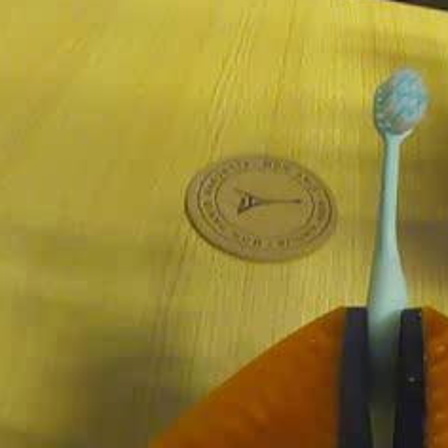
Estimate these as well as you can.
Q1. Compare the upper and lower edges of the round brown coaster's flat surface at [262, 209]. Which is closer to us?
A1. lower

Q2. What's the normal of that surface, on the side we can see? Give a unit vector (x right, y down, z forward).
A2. x=0.05, y=-0.59, z=-0.81

